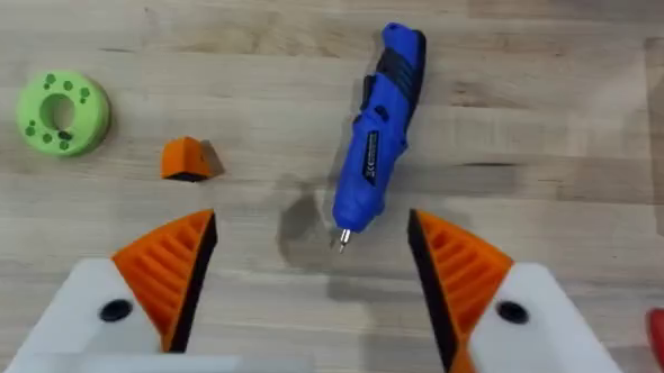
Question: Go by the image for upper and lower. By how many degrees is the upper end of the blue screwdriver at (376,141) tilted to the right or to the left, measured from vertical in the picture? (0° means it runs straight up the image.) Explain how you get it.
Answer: Ends: upper (413,27); lower (343,245)
Result: to the right by 18°

